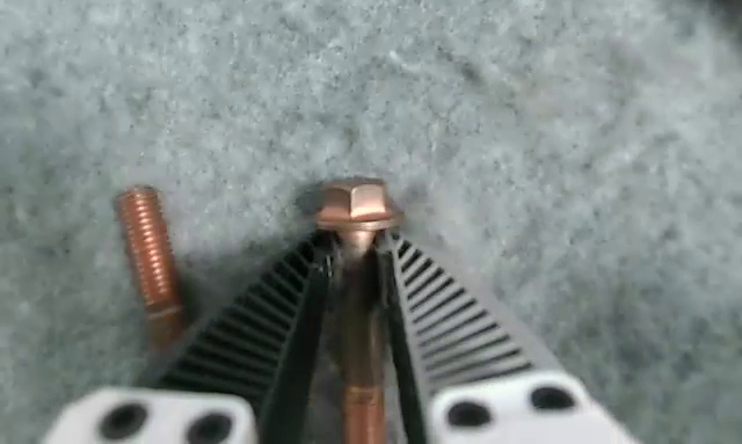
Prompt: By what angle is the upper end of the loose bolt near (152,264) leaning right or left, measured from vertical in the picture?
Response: left by 14 deg

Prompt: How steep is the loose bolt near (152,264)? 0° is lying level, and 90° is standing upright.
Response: 0 deg

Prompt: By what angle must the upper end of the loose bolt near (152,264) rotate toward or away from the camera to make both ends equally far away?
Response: turn it away from the camera by 6 deg

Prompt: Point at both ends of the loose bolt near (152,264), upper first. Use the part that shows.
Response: (132,187) and (173,344)

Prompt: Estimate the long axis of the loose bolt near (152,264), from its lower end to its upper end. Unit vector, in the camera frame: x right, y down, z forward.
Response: (-0.24, -0.96, -0.13)

